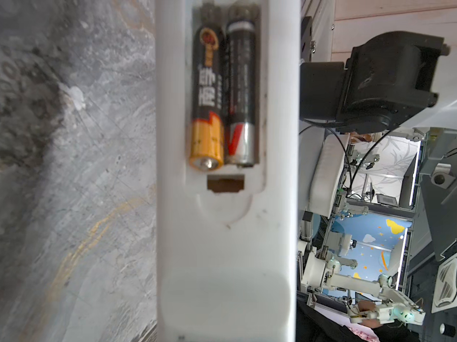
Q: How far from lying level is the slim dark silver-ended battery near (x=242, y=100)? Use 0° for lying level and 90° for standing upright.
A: 13°.
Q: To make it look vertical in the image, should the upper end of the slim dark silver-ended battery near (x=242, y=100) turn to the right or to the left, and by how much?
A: Turn it 1° right.
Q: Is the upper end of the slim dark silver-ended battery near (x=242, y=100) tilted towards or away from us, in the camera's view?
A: Away.
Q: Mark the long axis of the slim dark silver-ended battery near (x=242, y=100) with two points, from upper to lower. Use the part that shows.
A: (x=241, y=18) and (x=243, y=166)
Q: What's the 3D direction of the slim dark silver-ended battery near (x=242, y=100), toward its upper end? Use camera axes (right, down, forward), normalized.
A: (-0.01, -0.98, 0.17)
